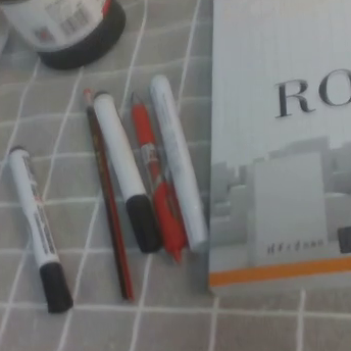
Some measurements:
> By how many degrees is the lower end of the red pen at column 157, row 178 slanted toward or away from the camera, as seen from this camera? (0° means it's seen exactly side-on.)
Toward by 39°.
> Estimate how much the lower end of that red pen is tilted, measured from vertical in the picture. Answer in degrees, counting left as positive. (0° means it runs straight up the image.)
-16
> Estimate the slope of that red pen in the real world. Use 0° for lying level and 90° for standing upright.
1°.
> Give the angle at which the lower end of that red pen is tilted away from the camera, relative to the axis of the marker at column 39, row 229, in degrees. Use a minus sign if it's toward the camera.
3
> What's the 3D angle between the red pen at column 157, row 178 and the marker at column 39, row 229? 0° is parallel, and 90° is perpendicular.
9°.
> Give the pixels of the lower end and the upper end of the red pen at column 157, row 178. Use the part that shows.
column 180, row 261 and column 133, row 94
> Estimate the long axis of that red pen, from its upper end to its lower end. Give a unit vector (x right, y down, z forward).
x=0.23, y=0.76, z=-0.61
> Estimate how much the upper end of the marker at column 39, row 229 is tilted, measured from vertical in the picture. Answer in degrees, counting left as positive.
17
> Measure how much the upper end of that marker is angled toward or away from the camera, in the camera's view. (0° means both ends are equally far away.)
Away by 42°.
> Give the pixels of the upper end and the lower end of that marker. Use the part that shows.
column 14, row 147 and column 63, row 312
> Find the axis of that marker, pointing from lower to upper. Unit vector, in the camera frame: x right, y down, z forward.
x=-0.36, y=-0.67, z=0.65
